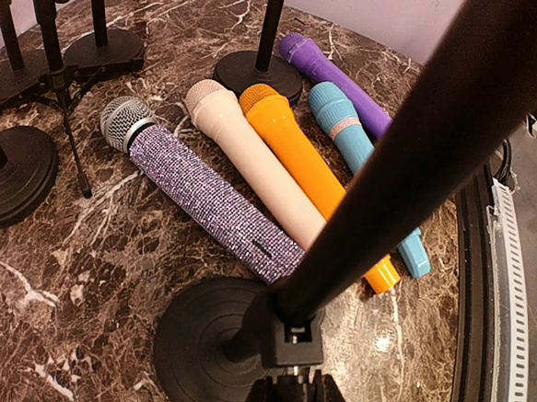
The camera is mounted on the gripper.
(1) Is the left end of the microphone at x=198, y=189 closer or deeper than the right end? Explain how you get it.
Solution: Ends: left x=109, y=103; right x=290, y=273
Axis, right to left (right, down, forward): (-0.74, -0.66, 0.15)
Result: deeper
